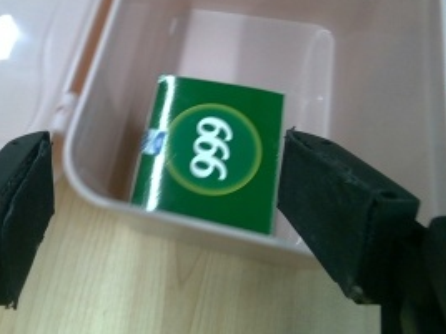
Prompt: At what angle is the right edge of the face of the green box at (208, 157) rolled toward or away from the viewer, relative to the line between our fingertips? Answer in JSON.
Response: {"direction": "toward", "degrees": 6}

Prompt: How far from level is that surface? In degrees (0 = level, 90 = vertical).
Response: 1 degree

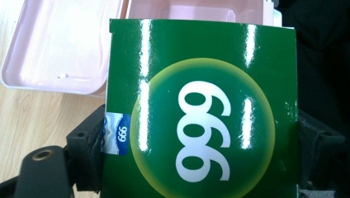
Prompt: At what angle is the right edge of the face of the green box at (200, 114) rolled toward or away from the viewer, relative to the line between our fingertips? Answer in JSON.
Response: {"direction": "toward", "degrees": 1}

